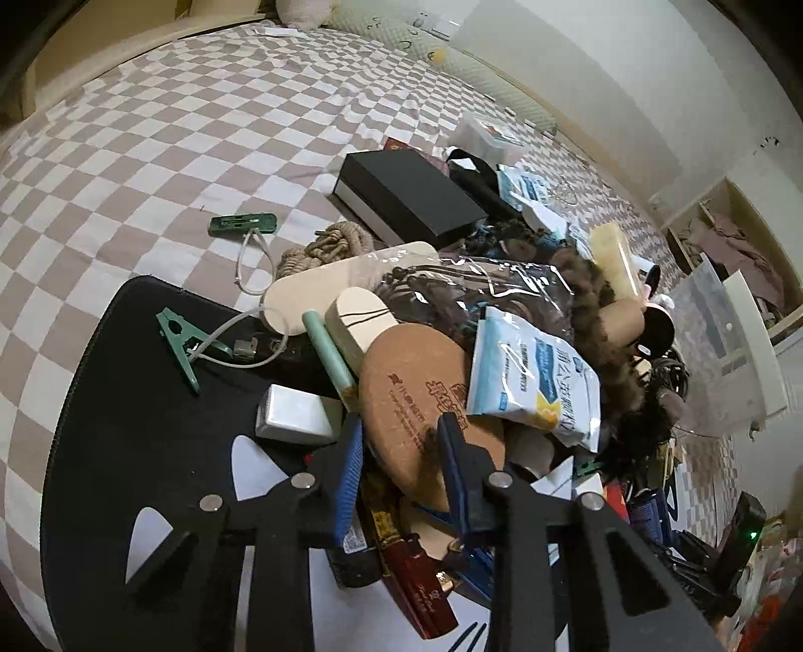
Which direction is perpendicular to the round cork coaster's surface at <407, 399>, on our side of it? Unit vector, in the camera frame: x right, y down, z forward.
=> (0.49, -0.55, -0.67)
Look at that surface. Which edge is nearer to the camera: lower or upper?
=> The lower edge.
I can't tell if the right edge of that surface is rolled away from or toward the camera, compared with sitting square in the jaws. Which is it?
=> Away from the camera.
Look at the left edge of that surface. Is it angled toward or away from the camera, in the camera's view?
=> Toward the camera.
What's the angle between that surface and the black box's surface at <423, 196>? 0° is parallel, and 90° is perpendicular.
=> 9°.
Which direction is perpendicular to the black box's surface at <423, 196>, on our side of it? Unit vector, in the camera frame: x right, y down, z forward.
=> (0.41, -0.47, -0.78)
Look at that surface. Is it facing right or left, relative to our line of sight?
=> Right.
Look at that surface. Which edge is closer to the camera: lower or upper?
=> The lower edge.
